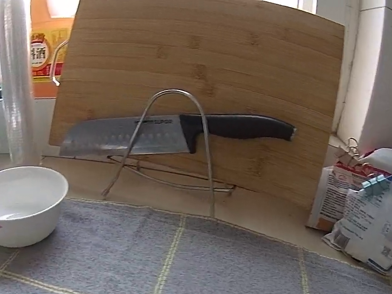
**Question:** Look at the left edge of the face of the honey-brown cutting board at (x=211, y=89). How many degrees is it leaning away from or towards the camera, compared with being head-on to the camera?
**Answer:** 7 deg away

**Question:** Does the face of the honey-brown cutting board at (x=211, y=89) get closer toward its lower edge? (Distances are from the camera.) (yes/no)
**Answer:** yes

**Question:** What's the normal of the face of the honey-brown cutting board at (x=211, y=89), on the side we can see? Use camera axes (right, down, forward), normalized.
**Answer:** [-0.16, -0.09, -0.98]

